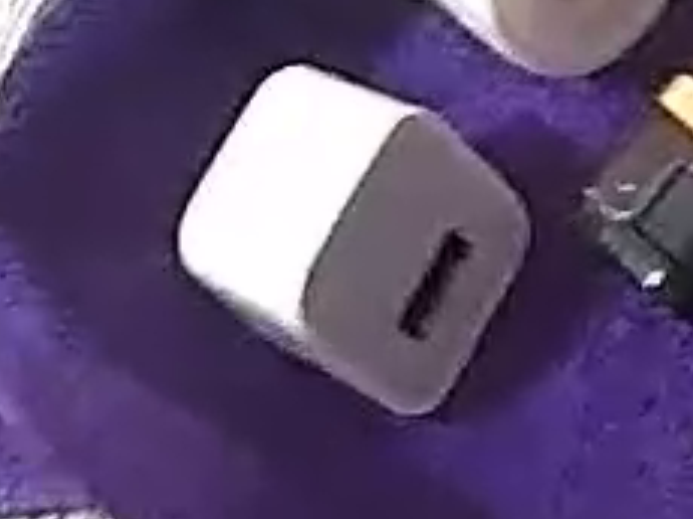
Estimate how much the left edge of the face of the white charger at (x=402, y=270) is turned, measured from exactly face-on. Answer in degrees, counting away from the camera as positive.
-34
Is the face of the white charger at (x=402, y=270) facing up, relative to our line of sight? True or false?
false
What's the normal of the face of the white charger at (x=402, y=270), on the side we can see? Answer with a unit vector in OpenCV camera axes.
[0.52, 0.23, -0.82]
